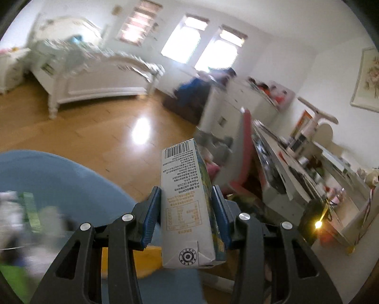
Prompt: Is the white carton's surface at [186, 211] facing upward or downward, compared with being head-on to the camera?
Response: Upward

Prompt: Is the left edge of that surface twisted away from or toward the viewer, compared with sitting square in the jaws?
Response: Away from the viewer

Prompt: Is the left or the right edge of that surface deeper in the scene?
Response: The left edge

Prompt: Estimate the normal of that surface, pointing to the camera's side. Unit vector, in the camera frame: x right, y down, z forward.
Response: (-0.36, -0.66, -0.66)

